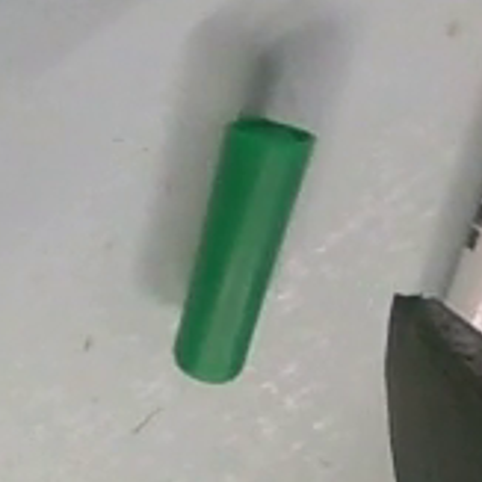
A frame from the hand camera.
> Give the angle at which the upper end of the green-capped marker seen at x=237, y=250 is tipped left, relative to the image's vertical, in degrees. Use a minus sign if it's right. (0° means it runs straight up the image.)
-16
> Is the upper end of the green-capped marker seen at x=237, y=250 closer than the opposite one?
Yes
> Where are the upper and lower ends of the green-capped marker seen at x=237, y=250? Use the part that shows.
x=274, y=120 and x=199, y=380
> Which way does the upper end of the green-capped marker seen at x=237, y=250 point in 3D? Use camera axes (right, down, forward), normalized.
[0.24, -0.84, -0.49]
